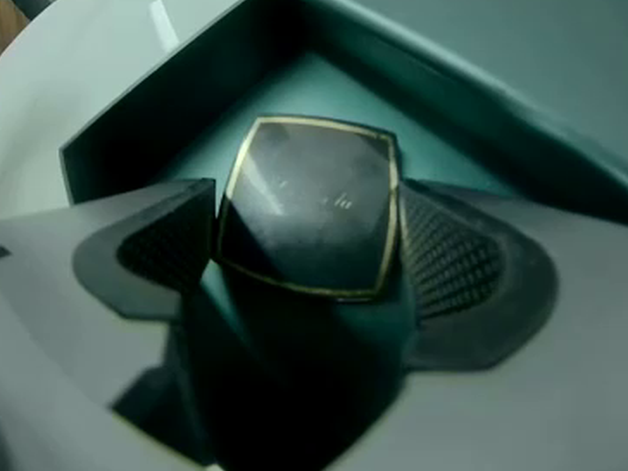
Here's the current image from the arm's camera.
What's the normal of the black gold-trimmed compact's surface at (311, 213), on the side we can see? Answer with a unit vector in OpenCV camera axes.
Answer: (-0.10, 0.09, -0.99)
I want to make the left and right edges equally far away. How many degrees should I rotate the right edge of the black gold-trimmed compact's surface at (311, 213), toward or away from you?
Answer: Turn it 6° away from me.
